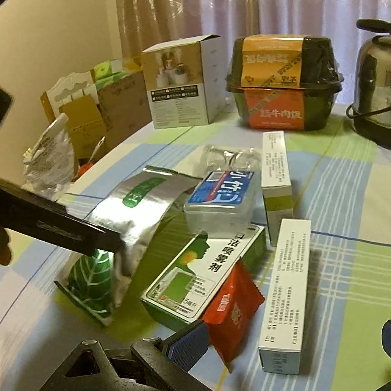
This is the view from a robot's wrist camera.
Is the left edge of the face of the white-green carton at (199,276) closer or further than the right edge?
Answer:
Further.
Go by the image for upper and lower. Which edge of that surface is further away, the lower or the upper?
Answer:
Upper.
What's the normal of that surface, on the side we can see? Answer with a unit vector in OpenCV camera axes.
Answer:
[-0.21, -0.84, -0.50]
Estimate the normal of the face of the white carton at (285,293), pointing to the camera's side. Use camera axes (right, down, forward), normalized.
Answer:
[-0.23, -0.83, -0.50]
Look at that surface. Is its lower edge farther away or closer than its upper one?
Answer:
Closer.
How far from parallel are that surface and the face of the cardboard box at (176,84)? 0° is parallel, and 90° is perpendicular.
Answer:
88 deg.
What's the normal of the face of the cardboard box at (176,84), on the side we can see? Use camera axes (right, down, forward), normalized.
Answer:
[-0.33, 0.59, -0.74]
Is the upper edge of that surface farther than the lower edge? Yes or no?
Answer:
No.
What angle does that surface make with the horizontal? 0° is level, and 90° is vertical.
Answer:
89 deg.
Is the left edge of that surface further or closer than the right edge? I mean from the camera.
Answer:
Further.
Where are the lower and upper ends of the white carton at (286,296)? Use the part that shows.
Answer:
(278,373) and (295,218)
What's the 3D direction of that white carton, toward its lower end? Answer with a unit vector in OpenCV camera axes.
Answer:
[-0.33, 0.56, -0.76]
